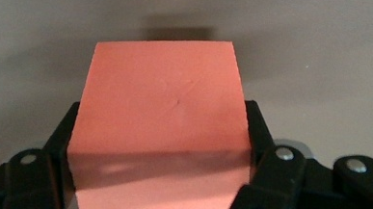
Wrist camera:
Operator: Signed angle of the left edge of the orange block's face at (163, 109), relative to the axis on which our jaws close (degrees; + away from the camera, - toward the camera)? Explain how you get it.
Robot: Normal (right, down, forward): x=-0.05, y=-0.70, z=-0.71
Line between the fingertips: x=1.00, y=-0.01, z=-0.01
Result: 2
